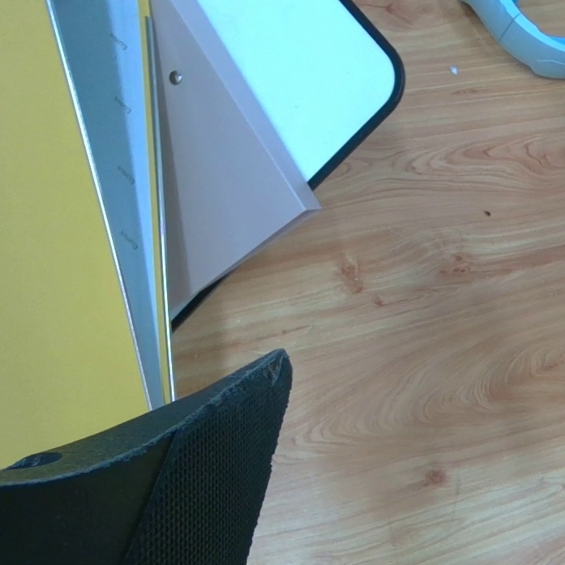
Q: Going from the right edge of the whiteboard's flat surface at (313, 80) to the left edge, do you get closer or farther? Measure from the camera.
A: Farther.
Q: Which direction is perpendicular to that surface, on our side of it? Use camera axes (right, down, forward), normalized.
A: x=-0.45, y=0.13, z=-0.88
